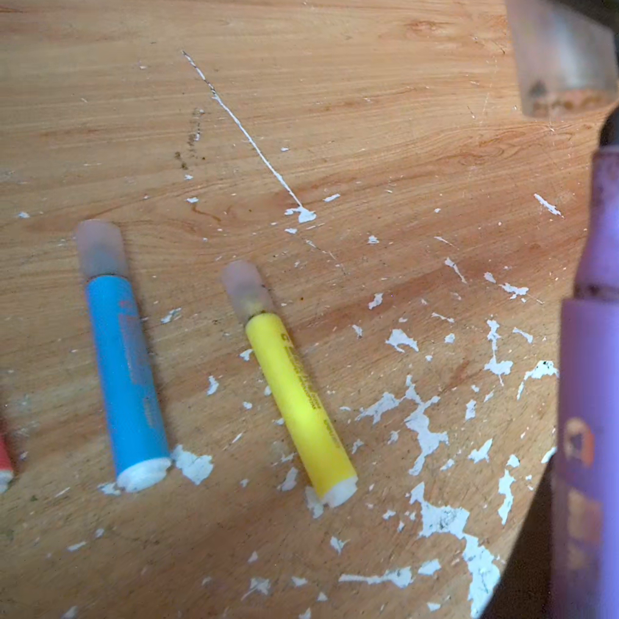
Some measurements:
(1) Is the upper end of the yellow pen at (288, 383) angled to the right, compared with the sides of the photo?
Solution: No.
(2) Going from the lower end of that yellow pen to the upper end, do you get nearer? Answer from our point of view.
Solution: No.
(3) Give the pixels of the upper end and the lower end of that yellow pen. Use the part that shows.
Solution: (232, 262) and (344, 502)
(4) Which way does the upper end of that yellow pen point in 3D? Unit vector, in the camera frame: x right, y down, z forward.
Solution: [-0.38, -0.77, 0.51]
